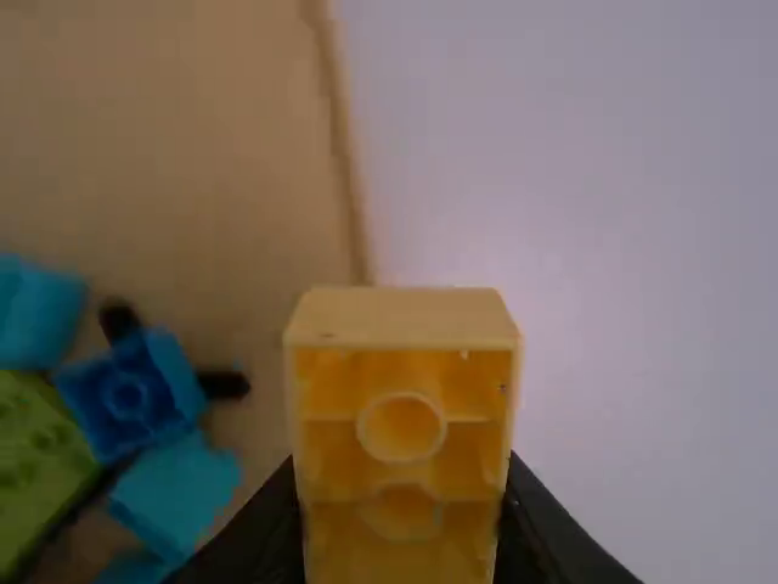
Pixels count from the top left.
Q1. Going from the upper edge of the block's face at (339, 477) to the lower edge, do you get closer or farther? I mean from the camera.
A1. Farther

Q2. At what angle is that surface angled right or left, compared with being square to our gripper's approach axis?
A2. 1 deg right

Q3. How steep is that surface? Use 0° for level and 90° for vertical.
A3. 15 deg

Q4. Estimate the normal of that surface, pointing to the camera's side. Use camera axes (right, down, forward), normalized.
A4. (-0.01, 0.26, -0.96)

